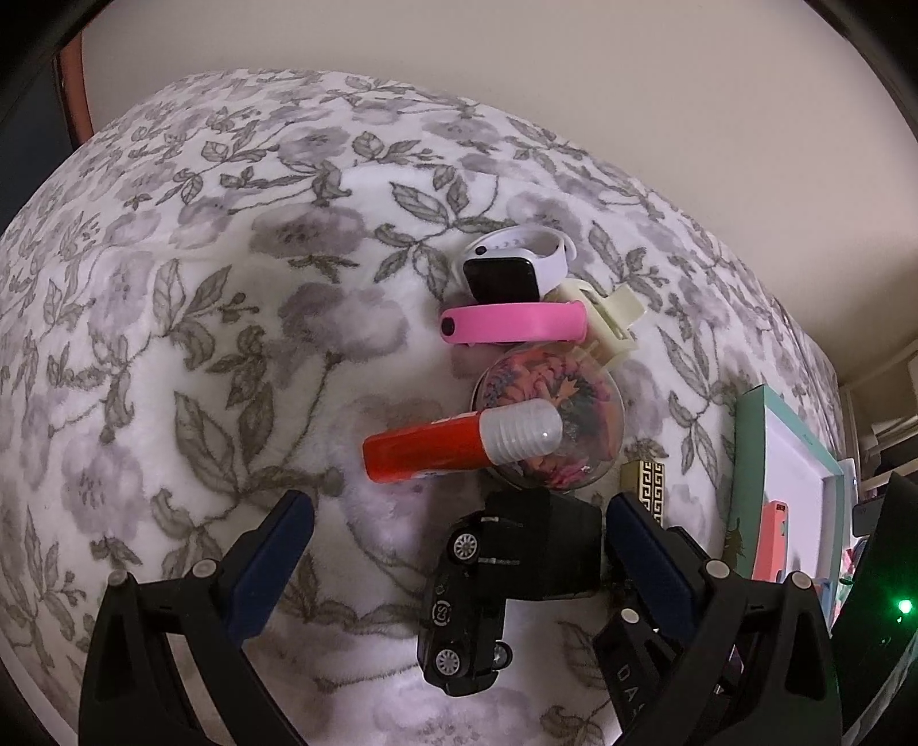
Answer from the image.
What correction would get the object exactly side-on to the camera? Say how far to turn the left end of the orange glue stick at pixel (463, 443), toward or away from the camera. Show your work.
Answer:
Ends: left (364, 464); right (562, 420)
Axis, right to left (right, down, forward): [-0.91, 0.27, 0.31]
Result: turn it 22 degrees toward the camera
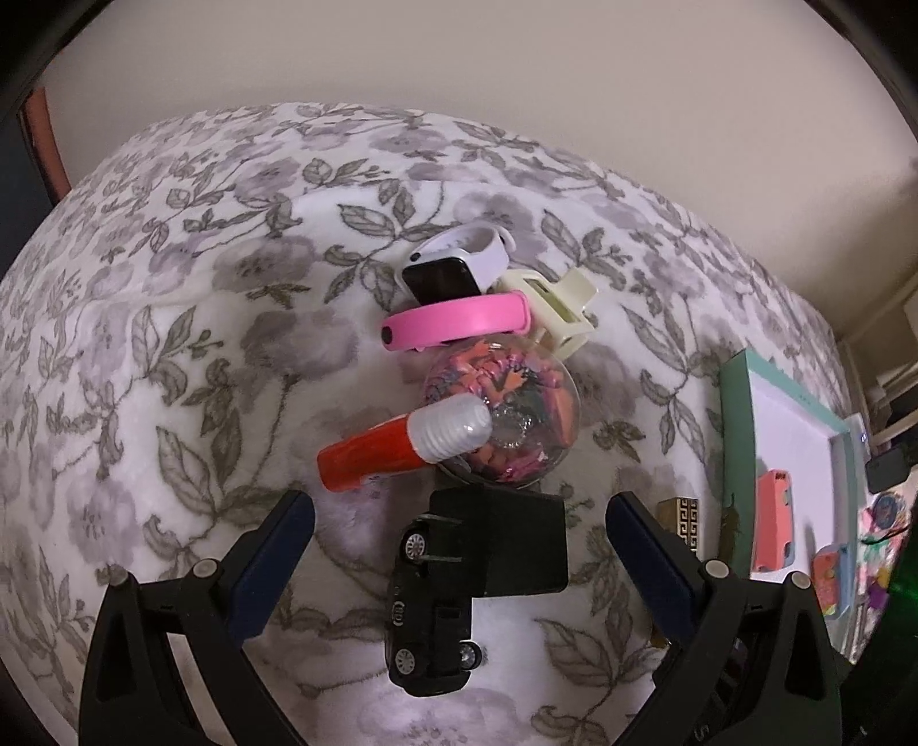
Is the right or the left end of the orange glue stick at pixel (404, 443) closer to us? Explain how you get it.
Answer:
Ends: left (319, 475); right (489, 410)
Axis, right to left (right, down, forward): [-0.88, 0.38, 0.29]
Result: right
